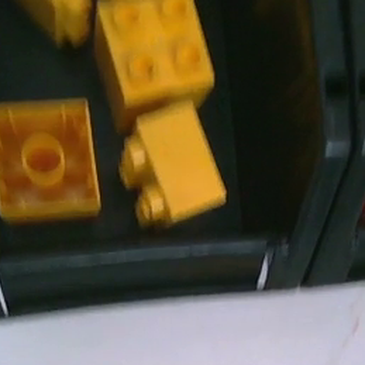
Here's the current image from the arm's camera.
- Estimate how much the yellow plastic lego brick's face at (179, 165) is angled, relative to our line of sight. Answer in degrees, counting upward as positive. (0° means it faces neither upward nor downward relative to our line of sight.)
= 11
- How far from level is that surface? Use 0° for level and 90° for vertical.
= 4°.
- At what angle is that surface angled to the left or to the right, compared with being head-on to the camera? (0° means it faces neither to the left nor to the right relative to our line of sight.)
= 8° right.
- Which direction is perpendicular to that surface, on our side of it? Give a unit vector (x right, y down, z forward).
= (0.13, -0.17, -0.98)
